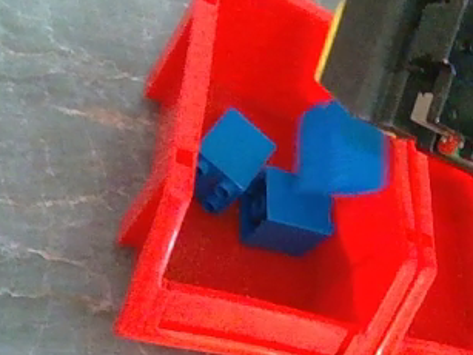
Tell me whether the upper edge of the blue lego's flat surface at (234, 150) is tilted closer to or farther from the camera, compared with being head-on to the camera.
Farther

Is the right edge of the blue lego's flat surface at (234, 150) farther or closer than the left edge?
Farther

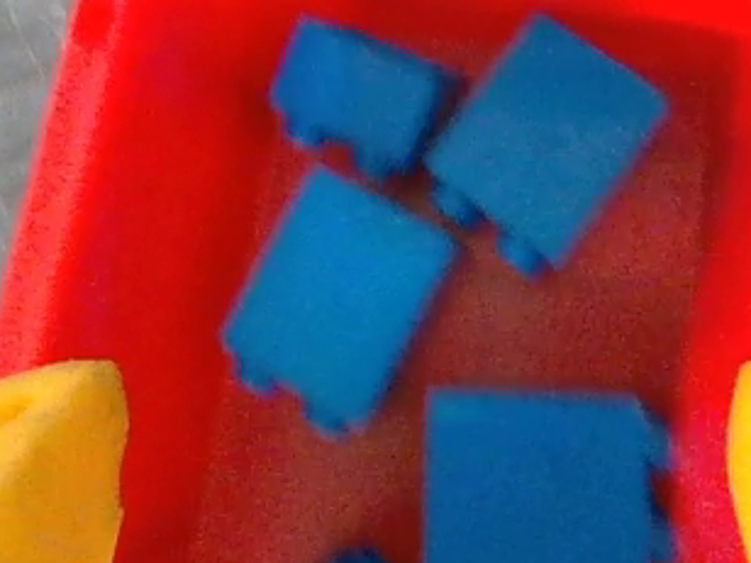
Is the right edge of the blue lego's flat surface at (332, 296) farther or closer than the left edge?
Closer

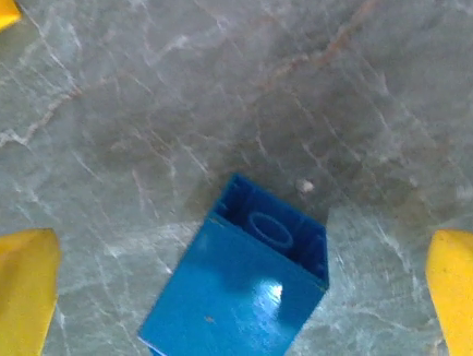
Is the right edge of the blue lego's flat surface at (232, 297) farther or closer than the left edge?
Closer

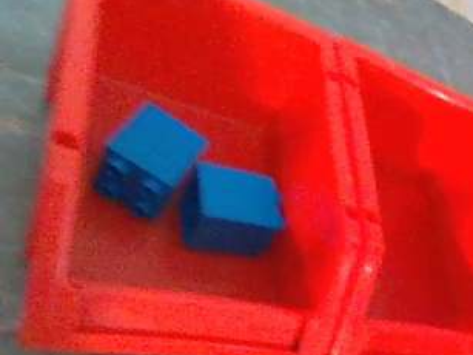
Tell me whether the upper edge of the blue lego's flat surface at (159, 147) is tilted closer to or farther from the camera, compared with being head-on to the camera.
Farther

